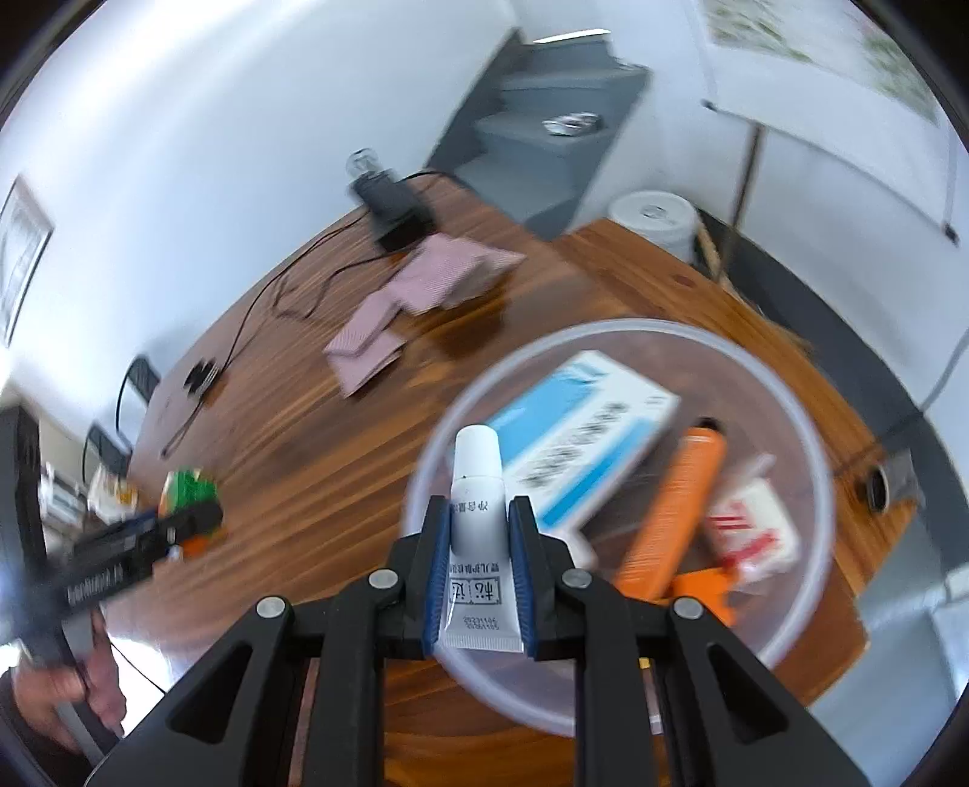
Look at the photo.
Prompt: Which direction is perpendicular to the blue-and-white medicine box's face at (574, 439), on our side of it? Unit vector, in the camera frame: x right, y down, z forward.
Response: (-0.08, -0.72, -0.69)

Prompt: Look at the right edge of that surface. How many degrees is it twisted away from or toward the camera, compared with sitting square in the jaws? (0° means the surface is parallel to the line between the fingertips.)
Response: toward by 6°

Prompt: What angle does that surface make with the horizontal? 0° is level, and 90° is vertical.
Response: 19°

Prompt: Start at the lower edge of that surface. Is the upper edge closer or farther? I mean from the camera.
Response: farther

